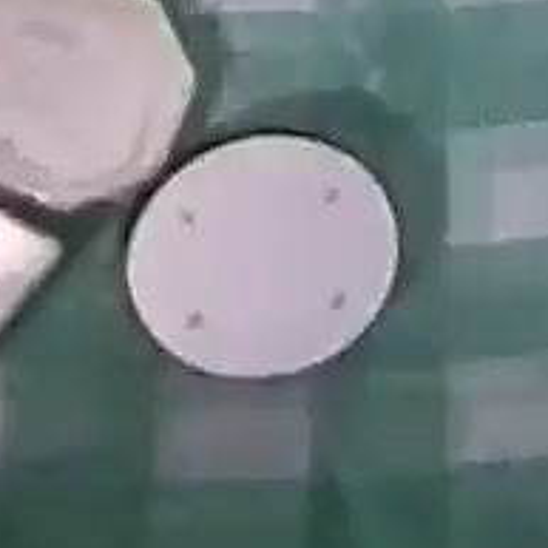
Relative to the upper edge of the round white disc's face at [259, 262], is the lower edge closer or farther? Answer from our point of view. Farther
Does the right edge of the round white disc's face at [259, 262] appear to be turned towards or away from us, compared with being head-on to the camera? Away from us
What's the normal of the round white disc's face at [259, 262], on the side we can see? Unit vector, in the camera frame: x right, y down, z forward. [0.18, 0.17, -0.97]
